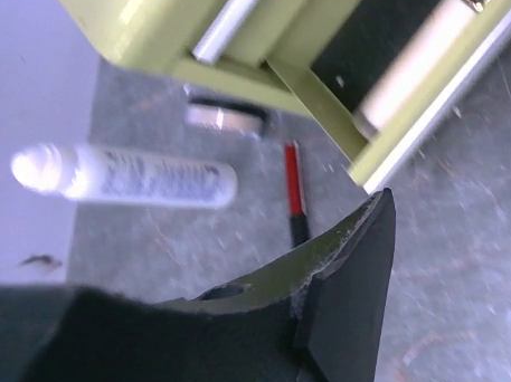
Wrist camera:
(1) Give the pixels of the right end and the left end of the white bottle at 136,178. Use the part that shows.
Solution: 236,188 and 10,165
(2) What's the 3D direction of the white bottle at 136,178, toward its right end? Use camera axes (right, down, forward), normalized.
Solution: (0.78, 0.10, 0.61)
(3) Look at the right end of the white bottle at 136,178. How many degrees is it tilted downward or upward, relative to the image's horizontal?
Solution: Down by 6 degrees.
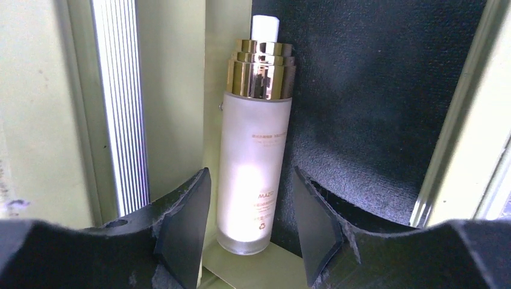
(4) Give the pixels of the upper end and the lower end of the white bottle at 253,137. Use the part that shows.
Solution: 263,16 and 243,254
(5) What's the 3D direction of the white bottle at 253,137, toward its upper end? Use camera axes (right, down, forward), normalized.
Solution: (0.08, -0.95, -0.31)
